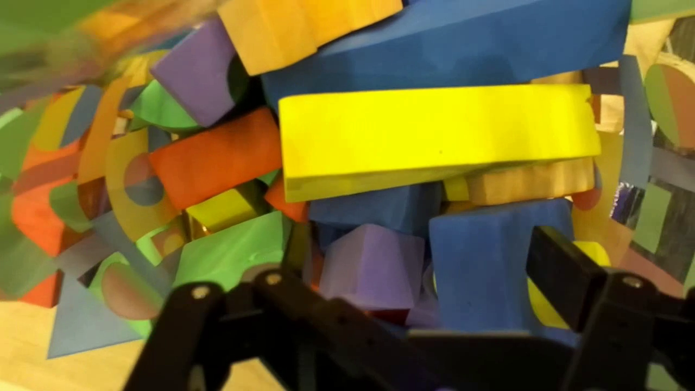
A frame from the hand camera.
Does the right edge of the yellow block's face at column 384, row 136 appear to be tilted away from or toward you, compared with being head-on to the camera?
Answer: Away from me.
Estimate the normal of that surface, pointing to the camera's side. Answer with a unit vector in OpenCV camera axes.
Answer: (0.11, -0.05, -0.99)
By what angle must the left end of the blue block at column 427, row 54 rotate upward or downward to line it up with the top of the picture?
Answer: Turn it upward by 7°.
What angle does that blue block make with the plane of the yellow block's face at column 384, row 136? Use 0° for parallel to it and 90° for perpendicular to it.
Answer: 14°.
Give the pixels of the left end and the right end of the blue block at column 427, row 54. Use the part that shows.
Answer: column 260, row 75 and column 627, row 30
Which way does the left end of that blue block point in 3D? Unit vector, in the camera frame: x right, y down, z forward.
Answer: (-0.99, 0.08, 0.12)
